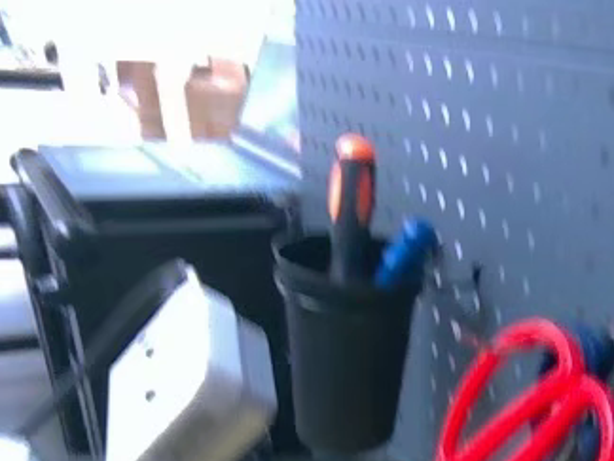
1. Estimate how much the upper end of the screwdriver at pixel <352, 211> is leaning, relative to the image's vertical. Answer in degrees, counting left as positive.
-2
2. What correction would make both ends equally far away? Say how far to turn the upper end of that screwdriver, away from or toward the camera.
turn it toward the camera by 6°
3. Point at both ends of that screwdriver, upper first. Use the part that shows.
<356, 134> and <349, 284>
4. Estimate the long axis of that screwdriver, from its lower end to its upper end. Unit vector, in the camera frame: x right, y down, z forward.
x=0.07, y=-0.99, z=0.08
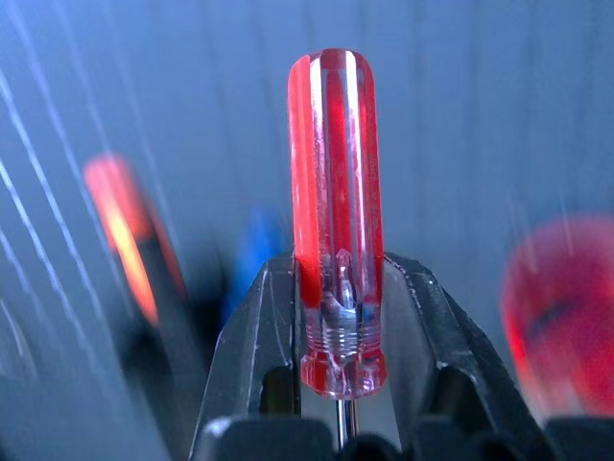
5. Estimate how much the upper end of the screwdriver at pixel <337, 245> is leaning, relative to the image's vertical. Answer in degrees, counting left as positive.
4
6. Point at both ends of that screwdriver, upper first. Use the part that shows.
<325, 49> and <350, 447>
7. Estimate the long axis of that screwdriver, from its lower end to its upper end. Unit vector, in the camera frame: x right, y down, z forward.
x=-0.07, y=-1.00, z=-0.06
